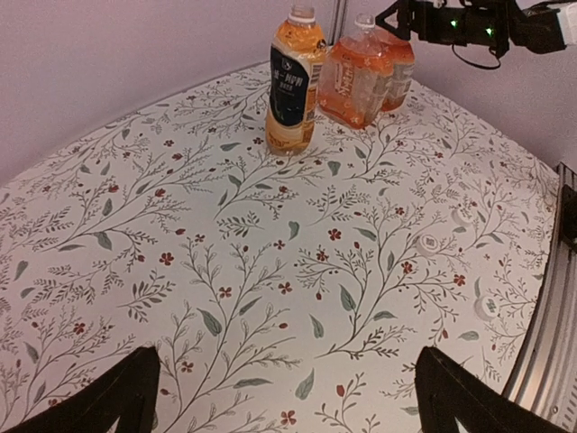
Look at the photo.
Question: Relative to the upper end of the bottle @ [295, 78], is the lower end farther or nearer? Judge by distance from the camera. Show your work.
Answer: Ends: lower [284, 155]; upper [306, 0]
Axis, upper to lower (right, down, forward): (-0.12, 0.65, 0.75)
Result: farther

